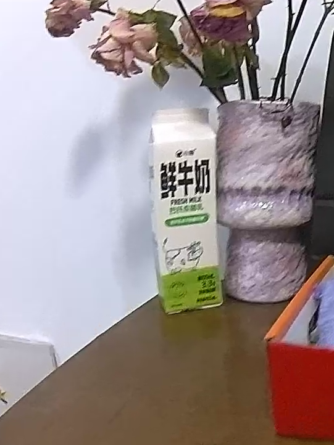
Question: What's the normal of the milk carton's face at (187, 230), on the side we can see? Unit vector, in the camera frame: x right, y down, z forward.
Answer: x=0.12, y=0.13, z=-0.98

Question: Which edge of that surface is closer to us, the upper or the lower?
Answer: upper

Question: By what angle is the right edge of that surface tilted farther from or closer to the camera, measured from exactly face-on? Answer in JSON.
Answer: {"direction": "farther", "degrees": 10}

